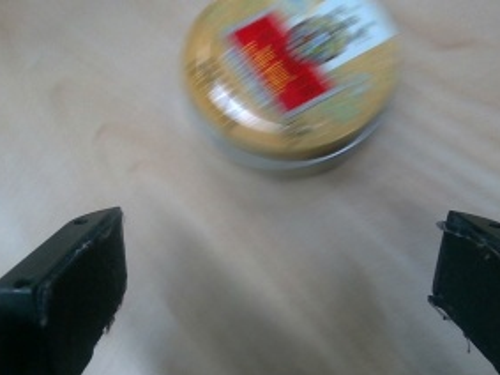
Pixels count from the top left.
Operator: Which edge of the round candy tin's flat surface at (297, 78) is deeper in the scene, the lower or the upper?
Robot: Upper.
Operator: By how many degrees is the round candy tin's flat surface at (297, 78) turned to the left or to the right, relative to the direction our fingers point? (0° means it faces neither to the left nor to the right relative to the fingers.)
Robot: Left by 5°.
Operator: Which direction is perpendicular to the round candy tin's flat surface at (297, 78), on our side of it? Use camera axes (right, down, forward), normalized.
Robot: (-0.04, -0.36, -0.93)
